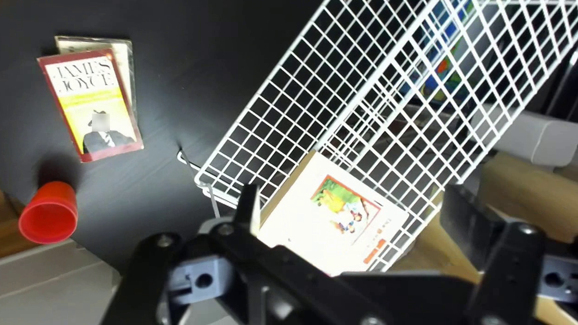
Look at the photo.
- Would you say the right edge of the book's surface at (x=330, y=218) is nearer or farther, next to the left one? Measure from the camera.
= farther
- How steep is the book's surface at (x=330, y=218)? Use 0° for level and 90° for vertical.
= 4°
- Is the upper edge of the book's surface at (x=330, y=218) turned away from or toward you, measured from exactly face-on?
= toward
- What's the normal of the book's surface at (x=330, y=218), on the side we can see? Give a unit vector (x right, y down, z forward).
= x=0.35, y=0.43, z=-0.83
